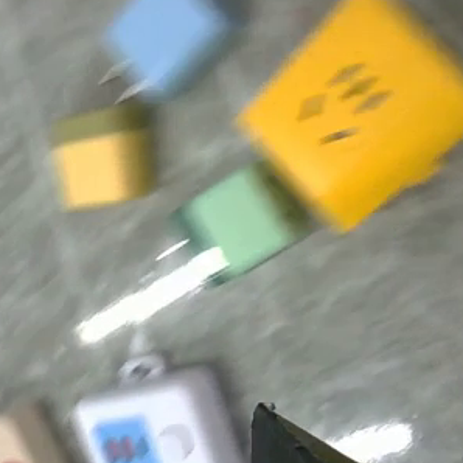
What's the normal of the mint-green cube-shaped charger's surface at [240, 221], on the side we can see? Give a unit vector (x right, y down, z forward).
x=-0.28, y=0.10, z=-0.96
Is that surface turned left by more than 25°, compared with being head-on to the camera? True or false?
False.
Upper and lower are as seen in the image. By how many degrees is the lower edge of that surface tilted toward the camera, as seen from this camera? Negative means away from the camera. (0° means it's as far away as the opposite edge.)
-5
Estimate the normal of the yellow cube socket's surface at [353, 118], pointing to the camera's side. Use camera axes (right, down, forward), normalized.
x=-0.36, y=0.15, z=-0.92
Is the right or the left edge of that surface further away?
The left edge.
